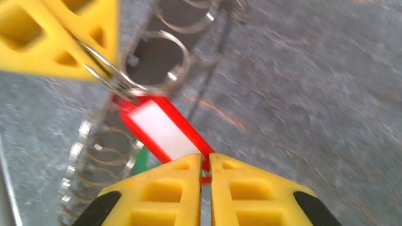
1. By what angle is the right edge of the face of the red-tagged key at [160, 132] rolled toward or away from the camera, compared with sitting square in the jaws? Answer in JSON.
{"direction": "toward", "degrees": 2}
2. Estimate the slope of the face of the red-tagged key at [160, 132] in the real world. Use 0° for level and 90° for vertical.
31 degrees
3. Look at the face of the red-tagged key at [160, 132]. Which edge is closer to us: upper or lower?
the upper edge
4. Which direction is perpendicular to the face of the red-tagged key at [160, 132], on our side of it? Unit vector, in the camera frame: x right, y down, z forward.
[-0.05, 0.25, -0.97]
